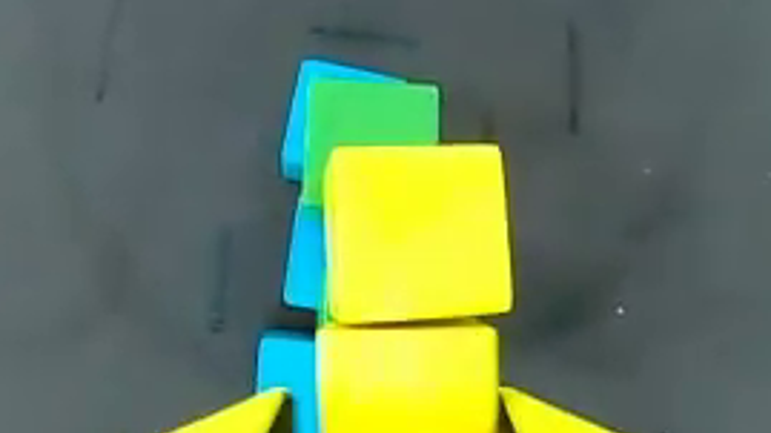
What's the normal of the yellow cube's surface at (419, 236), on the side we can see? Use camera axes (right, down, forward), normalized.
[0.08, -0.12, -0.99]
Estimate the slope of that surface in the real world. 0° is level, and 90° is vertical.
3°
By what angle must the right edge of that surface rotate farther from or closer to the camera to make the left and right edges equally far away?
Turn it 8° closer to the camera
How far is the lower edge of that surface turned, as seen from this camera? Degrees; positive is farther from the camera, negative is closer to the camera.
-5
